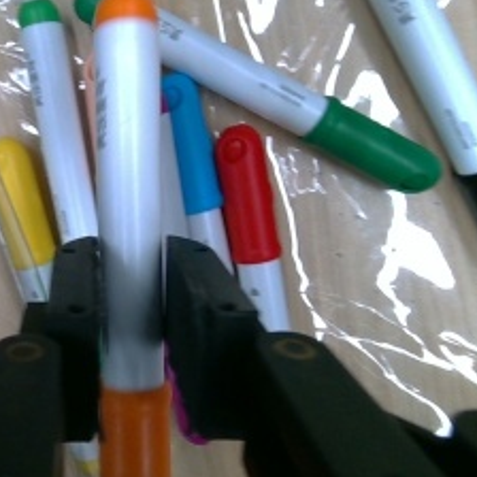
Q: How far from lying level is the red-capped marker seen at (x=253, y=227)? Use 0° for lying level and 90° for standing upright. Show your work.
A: Ends: upper (x=234, y=125); lower (x=272, y=331)
Axis, lower to upper (right, down, forward): (-0.17, -0.98, -0.11)
Up: (0.21, 0.19, -0.96)
Result: 7°.
